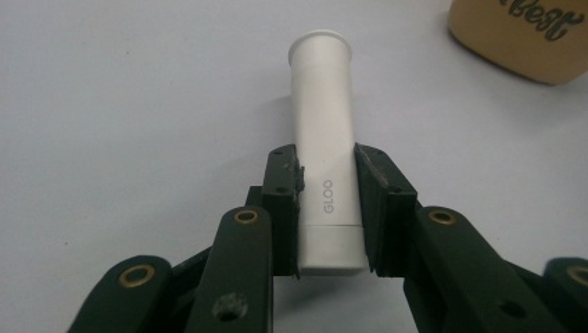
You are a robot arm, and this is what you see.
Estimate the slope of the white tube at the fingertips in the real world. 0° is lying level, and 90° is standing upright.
6°
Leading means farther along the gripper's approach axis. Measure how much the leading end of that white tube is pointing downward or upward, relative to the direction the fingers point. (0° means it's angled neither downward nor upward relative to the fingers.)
Up by 48°
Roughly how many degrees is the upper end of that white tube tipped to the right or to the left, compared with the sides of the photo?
Left by 3°
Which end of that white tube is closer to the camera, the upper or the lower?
Lower
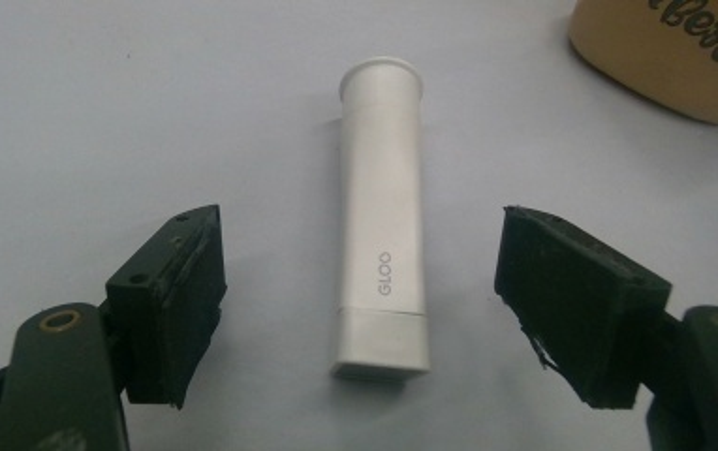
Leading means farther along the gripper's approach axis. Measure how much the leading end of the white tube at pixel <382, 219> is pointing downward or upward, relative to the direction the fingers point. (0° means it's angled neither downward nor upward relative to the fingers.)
Up by 44°
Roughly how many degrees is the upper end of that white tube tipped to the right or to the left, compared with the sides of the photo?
0°
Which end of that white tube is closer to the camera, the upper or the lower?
Lower
